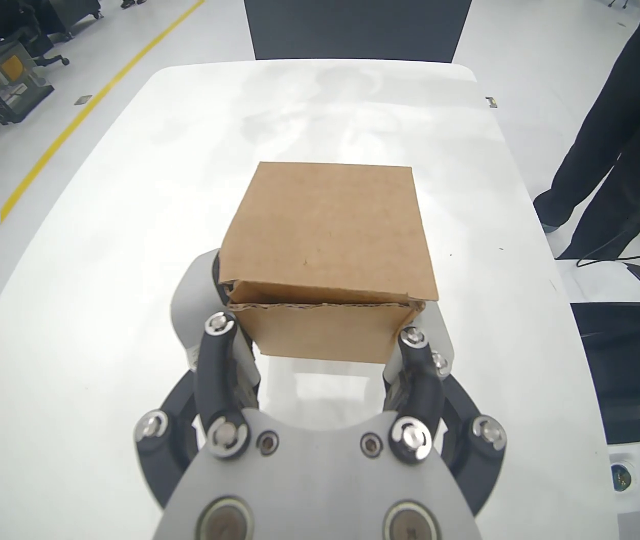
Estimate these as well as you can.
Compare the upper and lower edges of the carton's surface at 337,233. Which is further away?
upper

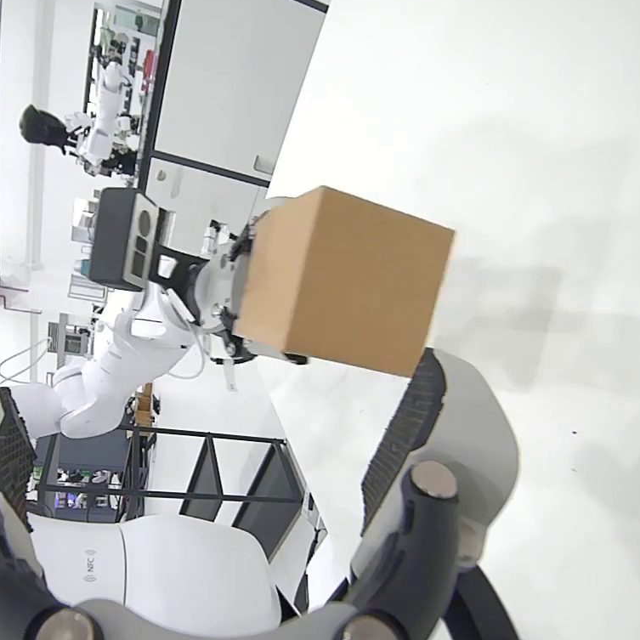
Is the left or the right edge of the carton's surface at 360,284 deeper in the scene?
right

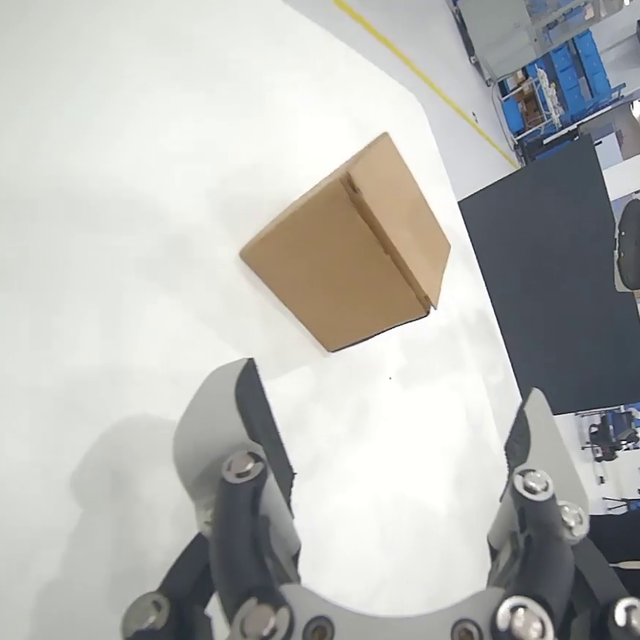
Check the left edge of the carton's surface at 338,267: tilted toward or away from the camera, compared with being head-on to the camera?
away

